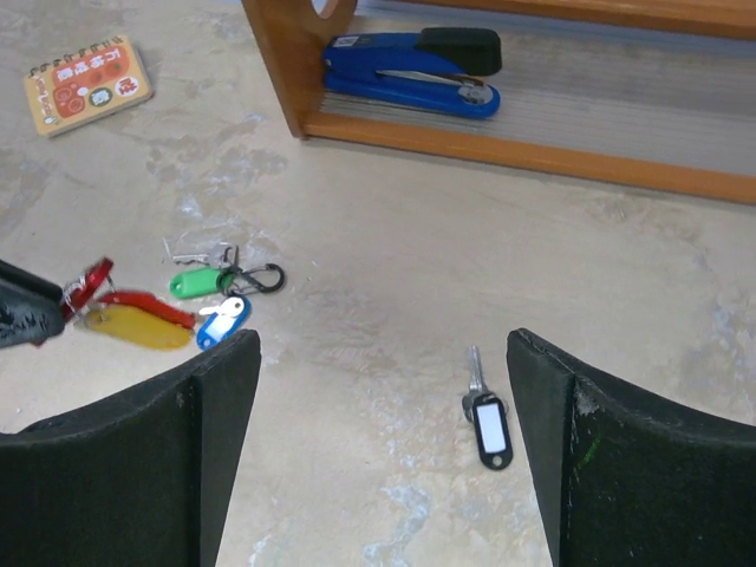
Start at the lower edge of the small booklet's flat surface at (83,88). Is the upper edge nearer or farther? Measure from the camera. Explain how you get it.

Normal (right, down, forward): x=-0.06, y=-0.34, z=-0.94
Result: farther

